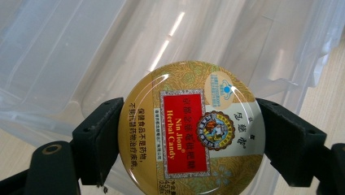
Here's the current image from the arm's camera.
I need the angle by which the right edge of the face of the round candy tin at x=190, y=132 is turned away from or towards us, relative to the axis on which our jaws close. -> Towards by 1°
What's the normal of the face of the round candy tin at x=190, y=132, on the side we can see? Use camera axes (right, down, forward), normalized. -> (-0.01, -0.11, -0.99)
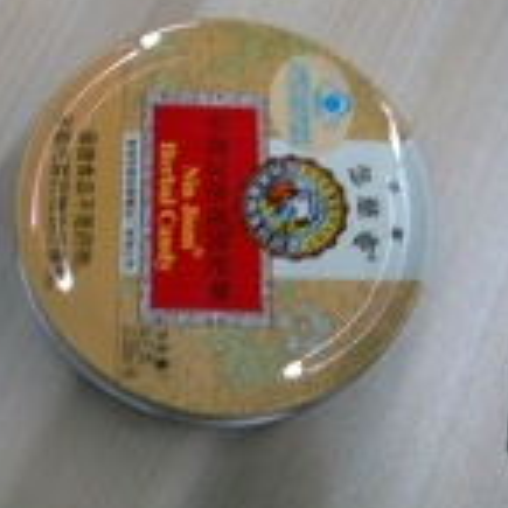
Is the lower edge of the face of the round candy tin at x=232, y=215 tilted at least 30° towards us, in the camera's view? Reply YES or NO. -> NO
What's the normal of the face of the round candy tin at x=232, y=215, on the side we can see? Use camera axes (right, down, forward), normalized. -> (0.17, -0.28, -0.95)
